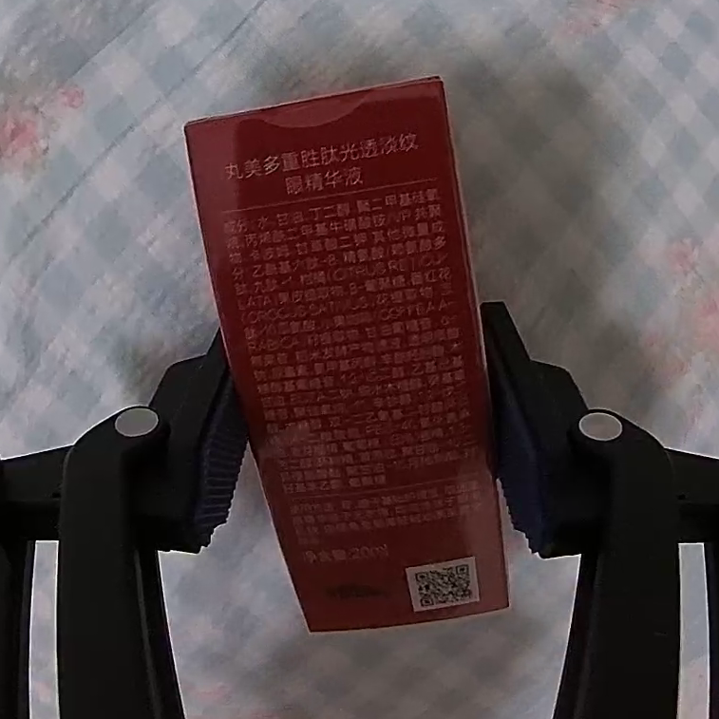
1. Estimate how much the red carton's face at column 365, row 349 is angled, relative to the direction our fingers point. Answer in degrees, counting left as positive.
1
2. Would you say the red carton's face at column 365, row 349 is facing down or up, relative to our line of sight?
Down
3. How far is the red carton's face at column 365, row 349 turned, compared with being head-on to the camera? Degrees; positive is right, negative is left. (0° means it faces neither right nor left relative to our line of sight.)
-1
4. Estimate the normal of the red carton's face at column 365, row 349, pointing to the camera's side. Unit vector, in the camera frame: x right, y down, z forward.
x=-0.02, y=0.31, z=-0.95
